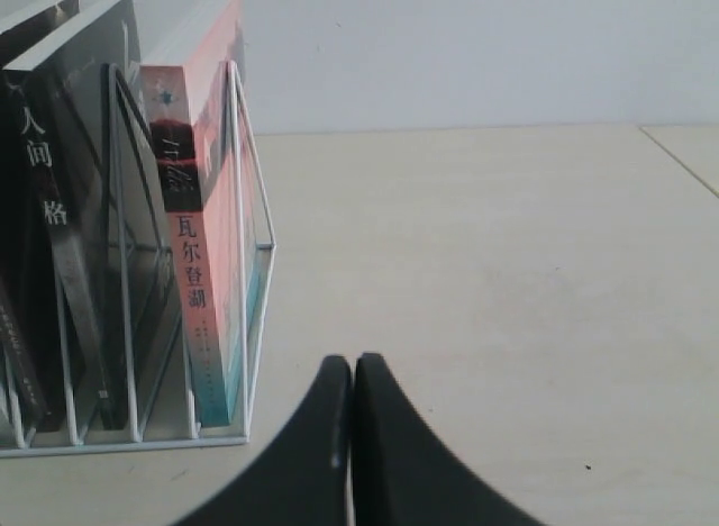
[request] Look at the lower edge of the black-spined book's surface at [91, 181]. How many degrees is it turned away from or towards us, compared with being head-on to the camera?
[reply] 2° away
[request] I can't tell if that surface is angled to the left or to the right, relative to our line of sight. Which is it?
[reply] right
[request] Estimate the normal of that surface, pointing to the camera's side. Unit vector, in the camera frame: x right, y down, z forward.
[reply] (0.99, 0.03, 0.10)
